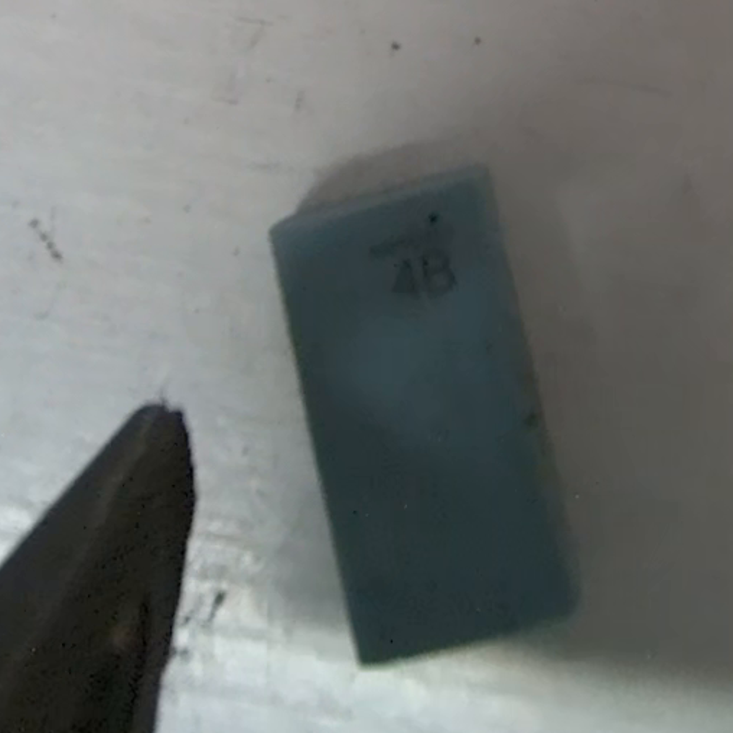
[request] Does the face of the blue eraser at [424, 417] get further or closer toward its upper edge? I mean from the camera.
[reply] closer
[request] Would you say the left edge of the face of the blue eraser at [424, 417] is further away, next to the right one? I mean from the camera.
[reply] yes
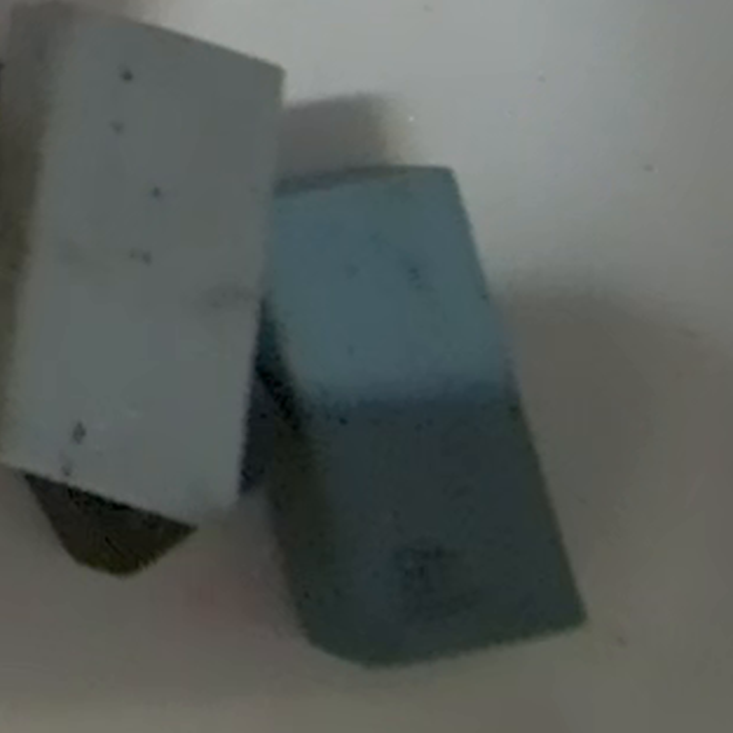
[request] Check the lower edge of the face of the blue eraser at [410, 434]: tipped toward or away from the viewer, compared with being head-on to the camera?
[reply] away
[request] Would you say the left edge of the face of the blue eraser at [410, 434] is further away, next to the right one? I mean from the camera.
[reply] no
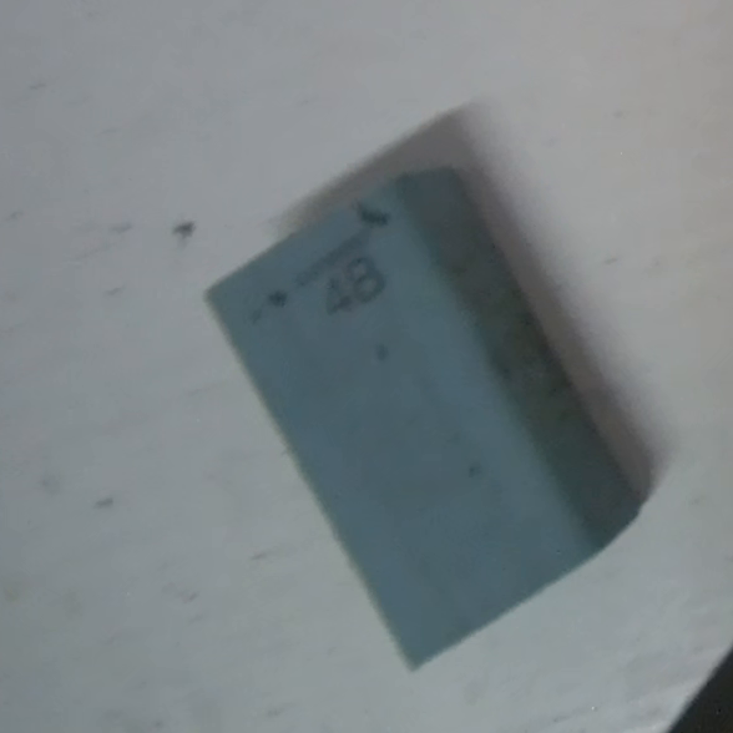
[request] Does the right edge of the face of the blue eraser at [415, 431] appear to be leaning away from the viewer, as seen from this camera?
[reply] no
